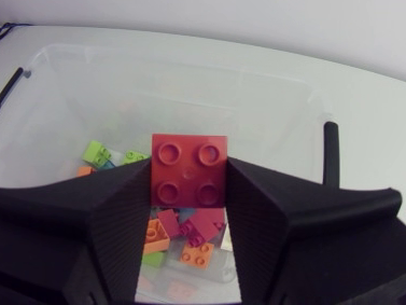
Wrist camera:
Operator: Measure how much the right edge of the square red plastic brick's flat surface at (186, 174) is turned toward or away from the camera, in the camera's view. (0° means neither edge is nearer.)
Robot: 0 degrees
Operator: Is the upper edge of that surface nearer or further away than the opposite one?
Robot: Nearer
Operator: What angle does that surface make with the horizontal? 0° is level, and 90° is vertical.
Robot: 33 degrees
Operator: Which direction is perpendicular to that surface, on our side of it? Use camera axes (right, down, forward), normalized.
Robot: (0.06, 0.12, -0.99)
